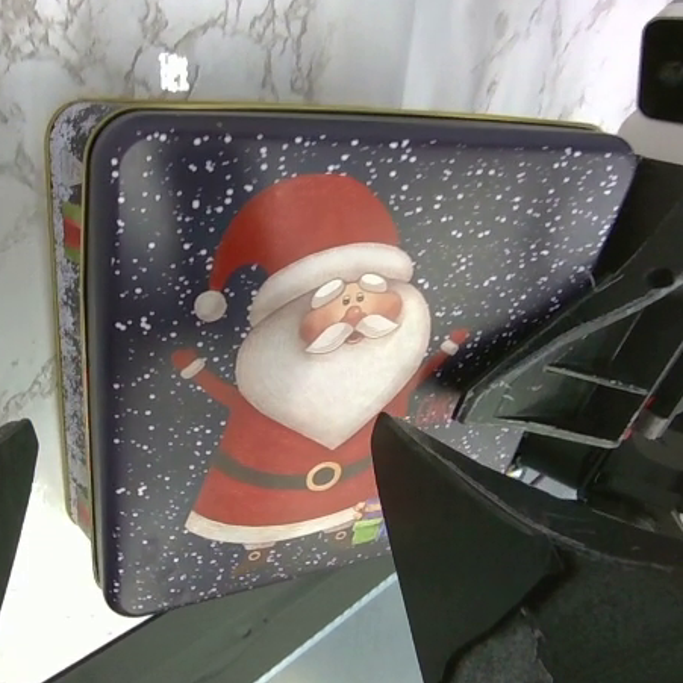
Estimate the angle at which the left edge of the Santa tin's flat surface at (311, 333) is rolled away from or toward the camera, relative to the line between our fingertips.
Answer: Toward the camera by 20 degrees.
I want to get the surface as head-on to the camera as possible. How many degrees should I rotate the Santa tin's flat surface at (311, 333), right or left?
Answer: Turn it left by 32 degrees.
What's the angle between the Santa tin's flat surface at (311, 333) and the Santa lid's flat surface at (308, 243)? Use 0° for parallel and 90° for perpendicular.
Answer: 1 degree.
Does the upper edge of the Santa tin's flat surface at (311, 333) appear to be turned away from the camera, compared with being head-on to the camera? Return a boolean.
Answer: False
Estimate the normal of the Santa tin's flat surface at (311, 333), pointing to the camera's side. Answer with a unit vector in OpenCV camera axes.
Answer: (0.51, 0.45, -0.73)
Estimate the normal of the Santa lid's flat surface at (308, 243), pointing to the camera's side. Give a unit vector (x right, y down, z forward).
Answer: (0.53, 0.45, -0.72)
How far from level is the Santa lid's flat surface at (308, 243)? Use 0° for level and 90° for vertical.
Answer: 17 degrees.
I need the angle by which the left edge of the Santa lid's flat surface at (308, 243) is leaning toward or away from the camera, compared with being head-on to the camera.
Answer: Toward the camera by 31 degrees.
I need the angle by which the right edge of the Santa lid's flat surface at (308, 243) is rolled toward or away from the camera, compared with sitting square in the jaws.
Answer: Away from the camera by 21 degrees.
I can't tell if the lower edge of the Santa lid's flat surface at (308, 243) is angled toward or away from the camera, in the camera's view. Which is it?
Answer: Away from the camera.
